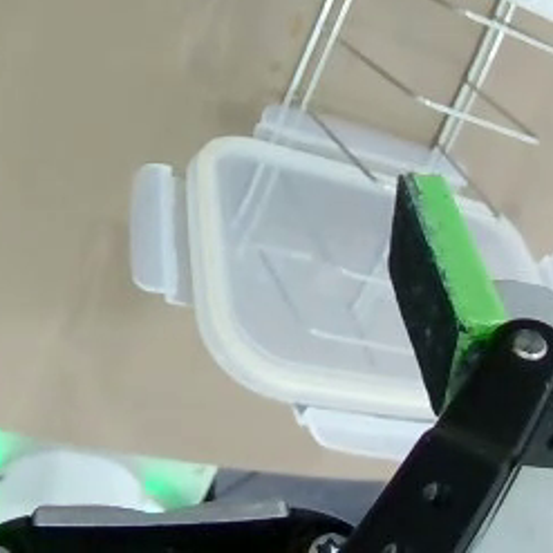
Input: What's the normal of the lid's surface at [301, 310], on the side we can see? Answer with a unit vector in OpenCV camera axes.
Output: x=0.51, y=-0.66, z=-0.55
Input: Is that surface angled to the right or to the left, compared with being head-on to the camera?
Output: Right.
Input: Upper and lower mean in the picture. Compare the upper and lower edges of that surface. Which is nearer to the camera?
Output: Lower.
